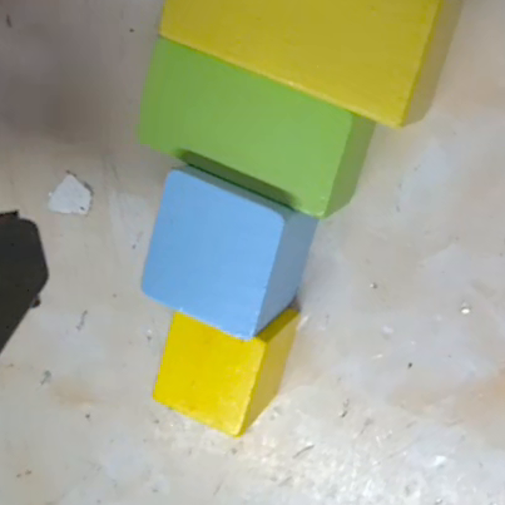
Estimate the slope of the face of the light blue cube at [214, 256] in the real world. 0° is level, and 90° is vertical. 1 deg
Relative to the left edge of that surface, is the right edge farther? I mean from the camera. No
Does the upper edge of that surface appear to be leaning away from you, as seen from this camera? No
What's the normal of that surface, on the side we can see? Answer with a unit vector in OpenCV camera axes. [-0.38, 0.17, -0.91]
